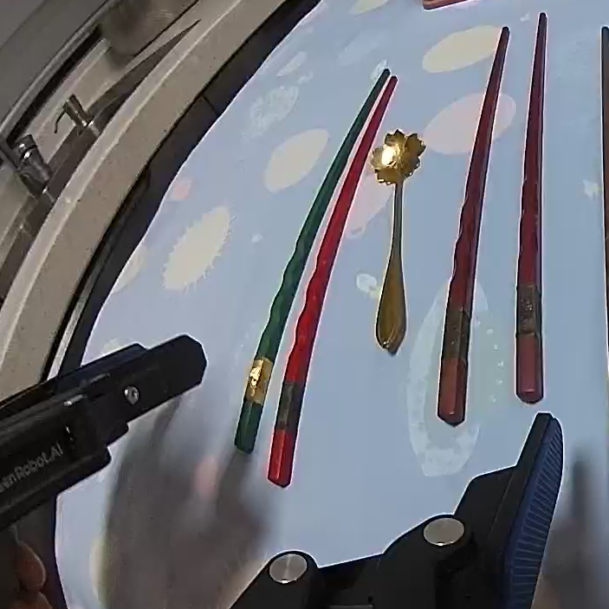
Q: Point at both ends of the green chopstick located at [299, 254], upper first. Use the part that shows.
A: [389, 69] and [241, 451]
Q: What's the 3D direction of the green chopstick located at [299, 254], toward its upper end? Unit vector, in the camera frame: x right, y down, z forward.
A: [0.30, -0.85, 0.44]
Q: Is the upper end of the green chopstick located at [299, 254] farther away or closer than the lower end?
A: farther away
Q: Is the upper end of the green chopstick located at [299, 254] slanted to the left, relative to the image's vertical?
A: no
